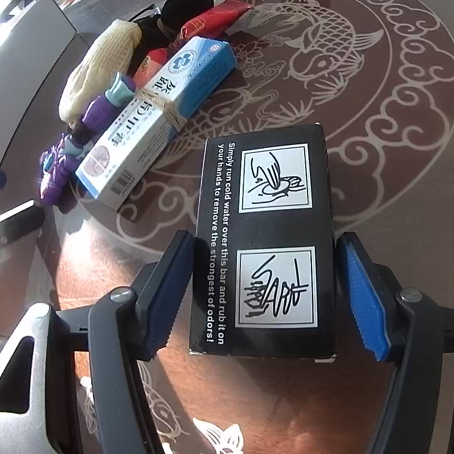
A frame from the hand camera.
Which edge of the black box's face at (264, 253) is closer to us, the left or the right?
Right
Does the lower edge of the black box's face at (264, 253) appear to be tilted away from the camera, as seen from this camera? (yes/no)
No
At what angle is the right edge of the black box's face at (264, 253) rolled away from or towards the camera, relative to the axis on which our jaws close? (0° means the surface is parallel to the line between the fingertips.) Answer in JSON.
{"direction": "towards", "degrees": 14}
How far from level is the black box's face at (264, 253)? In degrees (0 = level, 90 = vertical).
1 degree
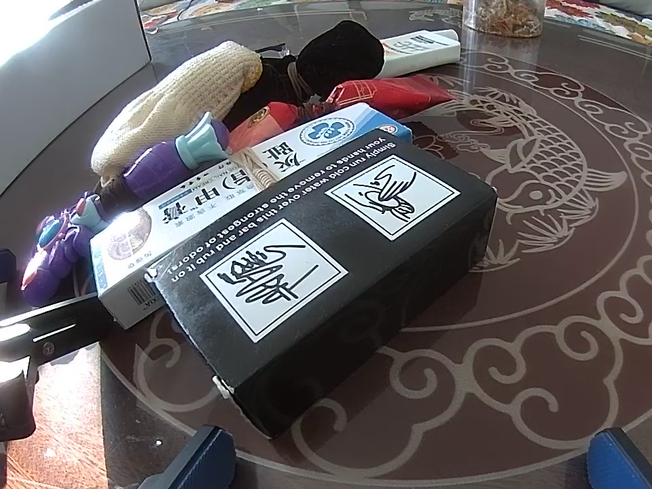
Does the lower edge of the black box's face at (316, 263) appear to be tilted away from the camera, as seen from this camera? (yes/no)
No
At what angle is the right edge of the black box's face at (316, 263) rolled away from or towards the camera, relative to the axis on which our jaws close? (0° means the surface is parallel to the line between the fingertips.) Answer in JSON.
{"direction": "away", "degrees": 2}
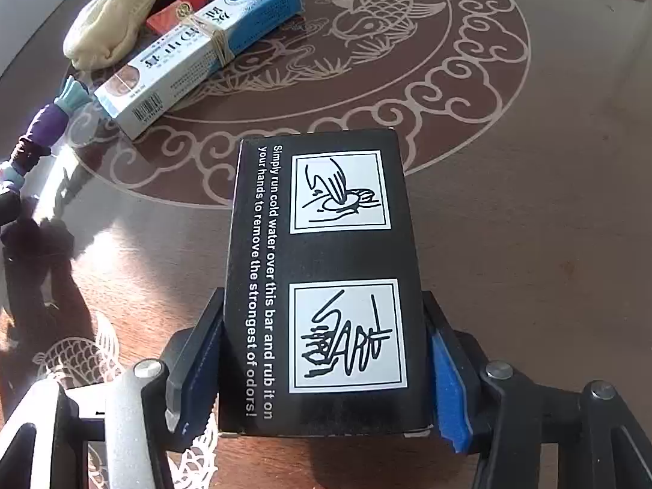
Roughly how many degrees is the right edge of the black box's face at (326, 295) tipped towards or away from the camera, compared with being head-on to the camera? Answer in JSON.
{"direction": "towards", "degrees": 4}
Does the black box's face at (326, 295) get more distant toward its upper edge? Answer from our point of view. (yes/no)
Yes
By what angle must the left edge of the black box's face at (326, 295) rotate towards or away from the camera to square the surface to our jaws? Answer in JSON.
{"turn": "towards", "degrees": 5}
